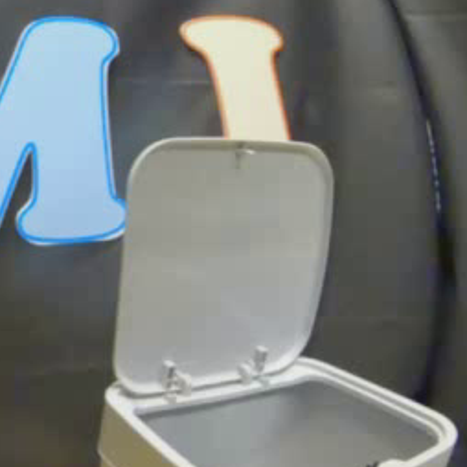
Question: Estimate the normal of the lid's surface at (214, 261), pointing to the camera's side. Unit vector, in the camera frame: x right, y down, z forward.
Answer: x=0.59, y=0.15, z=-0.79

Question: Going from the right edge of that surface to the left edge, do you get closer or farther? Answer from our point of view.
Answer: Closer.

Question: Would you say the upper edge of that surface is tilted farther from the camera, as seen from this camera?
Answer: No.

